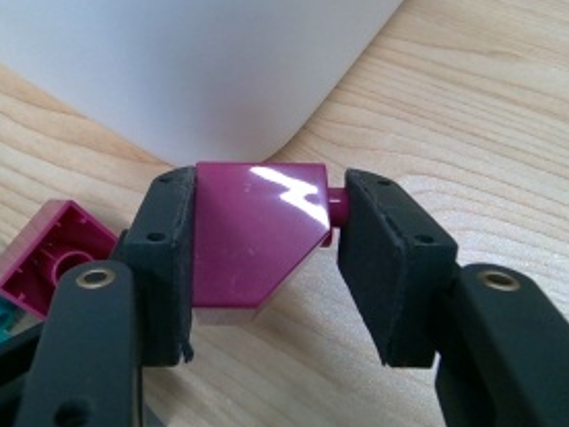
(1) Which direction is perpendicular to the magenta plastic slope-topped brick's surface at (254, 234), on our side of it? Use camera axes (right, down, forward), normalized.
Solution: (0.05, -0.39, -0.92)
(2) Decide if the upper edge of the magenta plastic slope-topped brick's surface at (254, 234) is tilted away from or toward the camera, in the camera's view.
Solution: away
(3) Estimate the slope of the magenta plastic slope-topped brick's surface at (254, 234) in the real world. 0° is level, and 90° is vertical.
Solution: 4°
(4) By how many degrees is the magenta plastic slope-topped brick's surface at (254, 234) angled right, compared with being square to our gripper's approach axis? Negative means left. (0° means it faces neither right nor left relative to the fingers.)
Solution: -5
